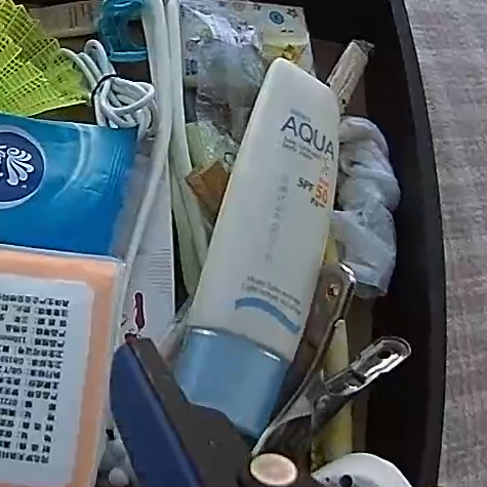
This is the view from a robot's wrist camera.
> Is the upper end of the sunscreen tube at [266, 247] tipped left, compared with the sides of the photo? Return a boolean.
False
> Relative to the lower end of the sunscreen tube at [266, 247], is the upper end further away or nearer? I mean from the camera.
Further away.
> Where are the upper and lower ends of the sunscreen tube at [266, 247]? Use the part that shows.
[299, 61] and [213, 428]
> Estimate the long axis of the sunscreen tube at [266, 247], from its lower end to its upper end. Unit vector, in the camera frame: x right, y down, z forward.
x=0.23, y=-0.92, z=0.33
